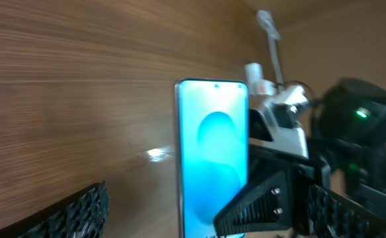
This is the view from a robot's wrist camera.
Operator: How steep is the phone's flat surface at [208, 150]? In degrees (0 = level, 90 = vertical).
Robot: 35 degrees
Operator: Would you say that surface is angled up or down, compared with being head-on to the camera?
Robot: down
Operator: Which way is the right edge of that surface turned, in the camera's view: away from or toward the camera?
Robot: away from the camera
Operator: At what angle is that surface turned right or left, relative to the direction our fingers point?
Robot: 27 degrees right
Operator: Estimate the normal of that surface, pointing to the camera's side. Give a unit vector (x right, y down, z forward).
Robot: x=0.35, y=0.16, z=-0.92
